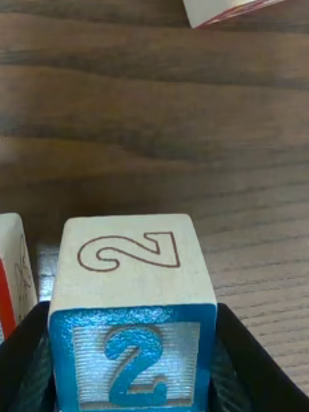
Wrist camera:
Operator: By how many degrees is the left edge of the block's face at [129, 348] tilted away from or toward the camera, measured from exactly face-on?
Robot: toward by 5°
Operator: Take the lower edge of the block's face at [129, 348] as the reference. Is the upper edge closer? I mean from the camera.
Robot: yes
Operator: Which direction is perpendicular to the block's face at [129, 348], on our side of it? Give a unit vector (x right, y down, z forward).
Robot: (0.12, 0.40, -0.91)
